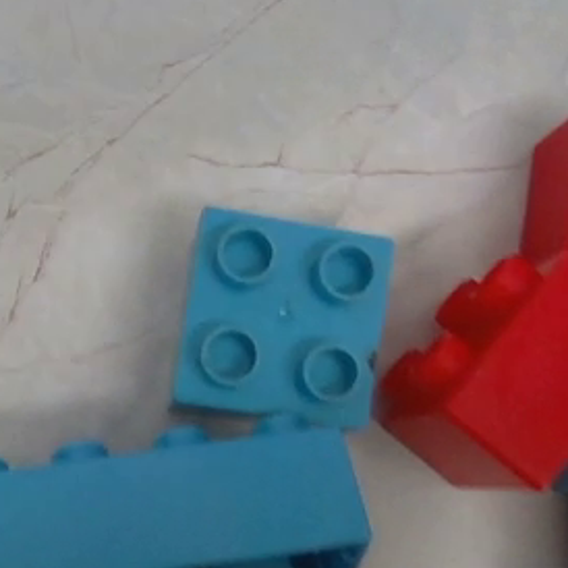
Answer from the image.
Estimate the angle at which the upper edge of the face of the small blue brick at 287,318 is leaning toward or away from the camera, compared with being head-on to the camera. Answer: 11° away
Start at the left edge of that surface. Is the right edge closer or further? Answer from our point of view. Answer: Further
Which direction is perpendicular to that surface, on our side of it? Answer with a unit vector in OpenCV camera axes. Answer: (0.18, -0.22, -0.96)
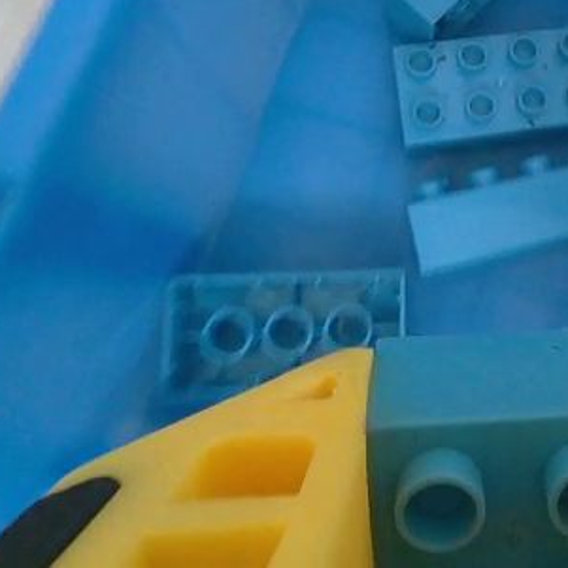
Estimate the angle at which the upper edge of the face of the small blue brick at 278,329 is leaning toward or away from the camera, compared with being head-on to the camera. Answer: 0°
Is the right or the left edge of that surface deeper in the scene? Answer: Left
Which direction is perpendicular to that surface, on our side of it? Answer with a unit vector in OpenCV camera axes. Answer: (-0.19, -0.06, -0.98)
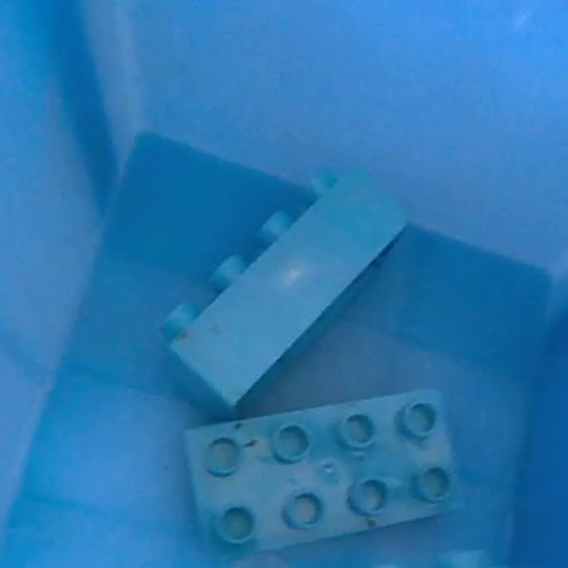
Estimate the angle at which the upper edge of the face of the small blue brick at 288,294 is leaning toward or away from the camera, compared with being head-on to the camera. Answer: 20° away
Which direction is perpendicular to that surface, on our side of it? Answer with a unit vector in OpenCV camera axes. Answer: (0.12, -0.35, -0.93)
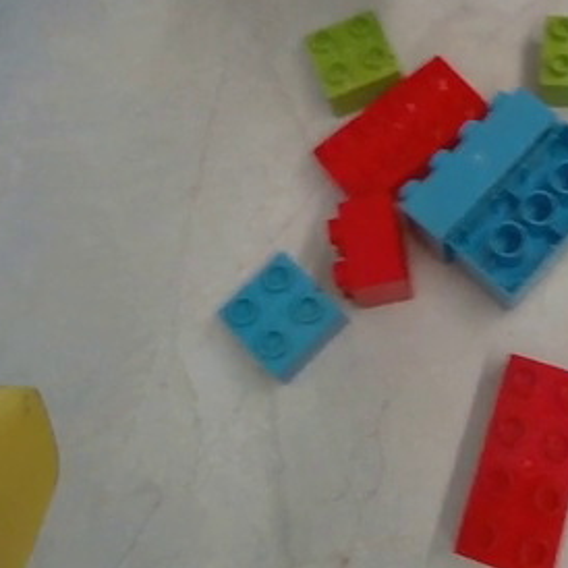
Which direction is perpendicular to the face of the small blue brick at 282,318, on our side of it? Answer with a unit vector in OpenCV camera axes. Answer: (-0.27, -0.25, -0.93)
